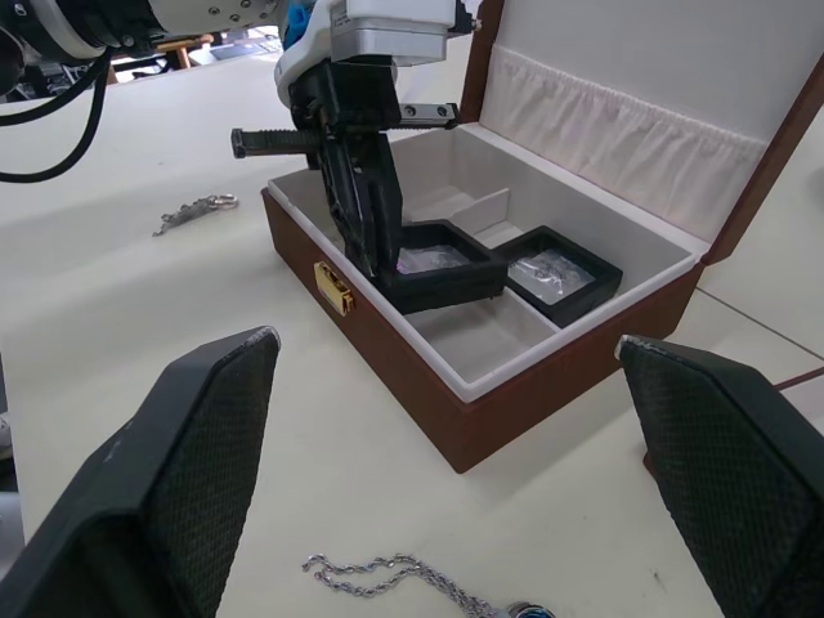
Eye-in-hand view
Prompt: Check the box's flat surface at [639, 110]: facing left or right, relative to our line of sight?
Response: Left.

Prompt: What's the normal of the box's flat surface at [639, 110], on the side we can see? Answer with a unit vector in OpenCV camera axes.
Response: [-0.82, 0.23, -0.53]

